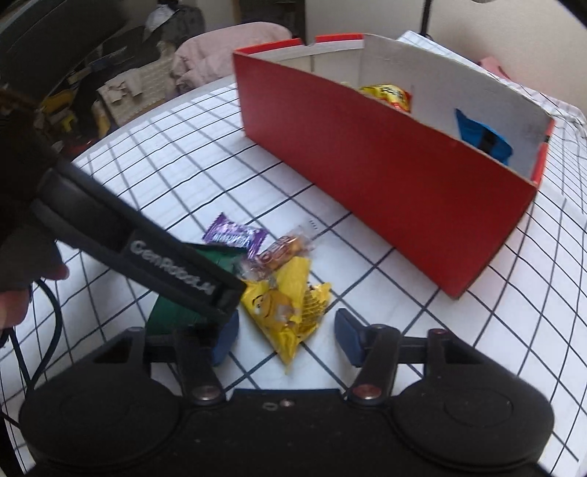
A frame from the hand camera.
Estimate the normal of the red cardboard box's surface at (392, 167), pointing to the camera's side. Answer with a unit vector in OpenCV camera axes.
x=-0.77, y=0.55, z=-0.31
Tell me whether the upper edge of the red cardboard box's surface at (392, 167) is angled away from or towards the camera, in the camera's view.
Towards.
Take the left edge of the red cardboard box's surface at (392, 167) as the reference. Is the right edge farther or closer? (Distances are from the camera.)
Closer.
